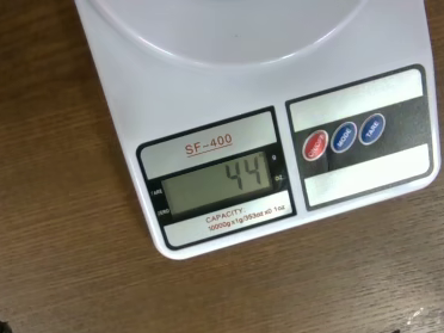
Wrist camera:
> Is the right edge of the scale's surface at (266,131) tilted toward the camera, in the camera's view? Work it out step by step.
Normal (right, down, forward): x=0.12, y=0.15, z=-0.98
Result: No
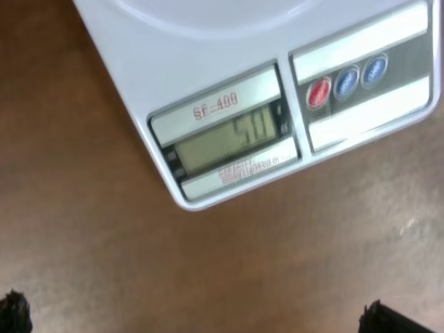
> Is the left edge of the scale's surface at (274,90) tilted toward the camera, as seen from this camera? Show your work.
Normal (right, down, forward): x=0.17, y=0.43, z=-0.89
Result: Yes
